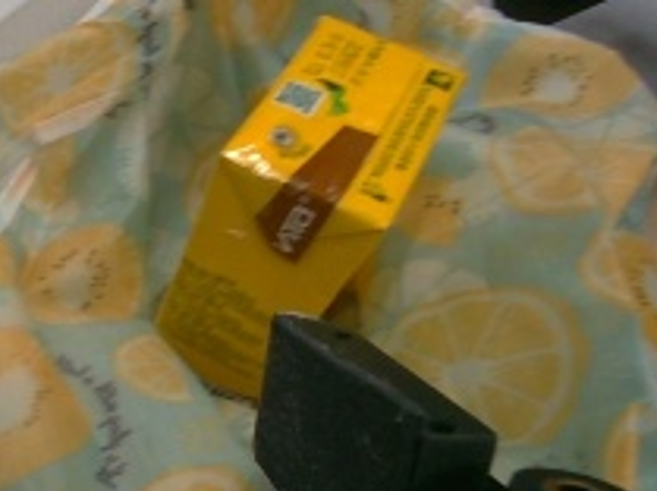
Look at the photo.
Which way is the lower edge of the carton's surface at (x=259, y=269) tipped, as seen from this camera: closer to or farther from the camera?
Farther
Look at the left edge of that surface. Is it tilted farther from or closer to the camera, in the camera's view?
Farther
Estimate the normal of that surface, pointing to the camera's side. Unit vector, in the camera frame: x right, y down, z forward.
(-0.28, 0.61, -0.74)
